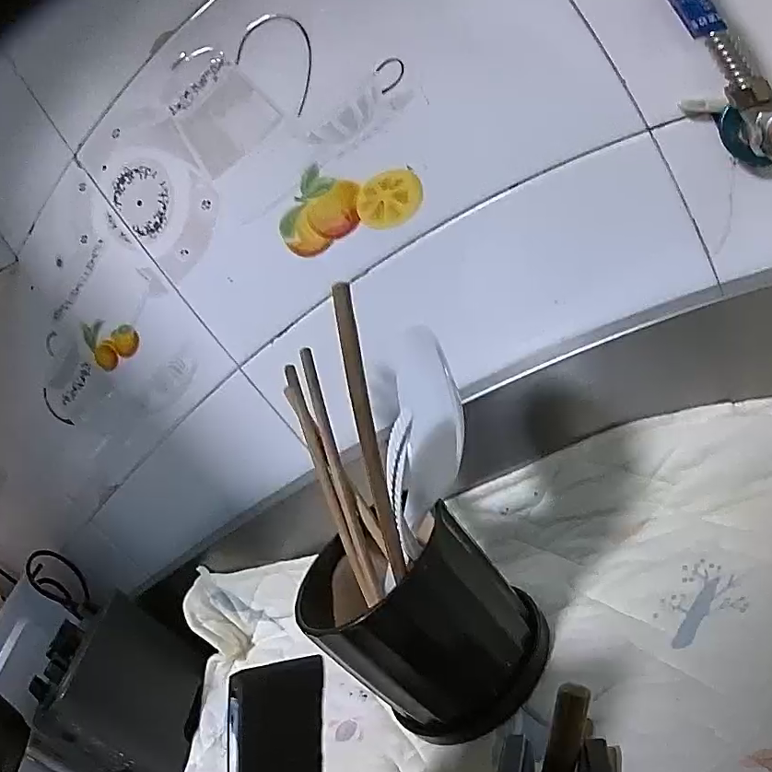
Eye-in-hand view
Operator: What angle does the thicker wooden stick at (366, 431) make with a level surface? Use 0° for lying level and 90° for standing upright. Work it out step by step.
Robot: Ends: upper (339, 282); lower (400, 579)
Axis, lower to upper (right, down, forward): (-0.18, -0.95, -0.27)
Up: (-0.60, -0.77, -0.23)
Result: 64 degrees
